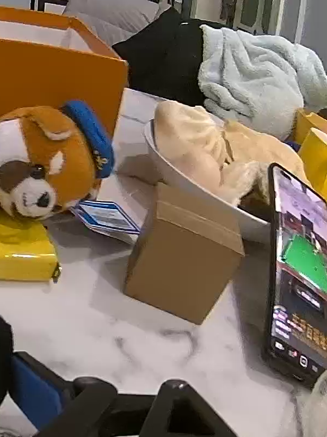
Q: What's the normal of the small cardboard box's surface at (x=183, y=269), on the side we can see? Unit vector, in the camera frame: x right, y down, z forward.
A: (-0.01, 0.50, -0.87)
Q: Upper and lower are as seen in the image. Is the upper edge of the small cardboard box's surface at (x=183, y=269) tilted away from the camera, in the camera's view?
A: no
